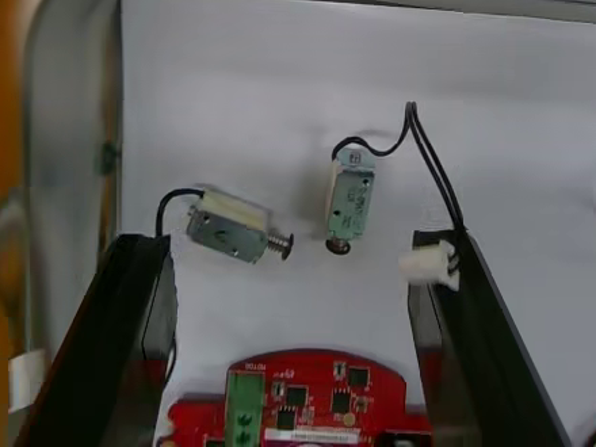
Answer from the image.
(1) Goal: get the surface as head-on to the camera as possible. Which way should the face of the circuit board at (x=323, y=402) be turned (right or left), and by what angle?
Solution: Turn it 6 degrees left.
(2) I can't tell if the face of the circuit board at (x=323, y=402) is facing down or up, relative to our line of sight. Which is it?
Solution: Down.
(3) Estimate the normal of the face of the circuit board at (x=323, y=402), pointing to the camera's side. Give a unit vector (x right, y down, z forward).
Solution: (0.04, 0.38, -0.92)
